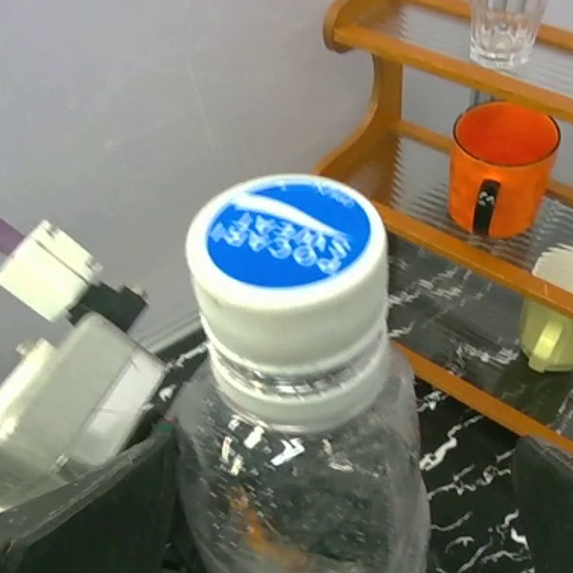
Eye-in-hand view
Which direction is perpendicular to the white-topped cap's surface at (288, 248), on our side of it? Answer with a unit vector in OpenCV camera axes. [-0.11, -0.66, -0.74]
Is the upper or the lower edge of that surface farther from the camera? upper
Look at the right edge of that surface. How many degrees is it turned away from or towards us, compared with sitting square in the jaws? towards by 1 deg
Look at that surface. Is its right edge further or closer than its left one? closer
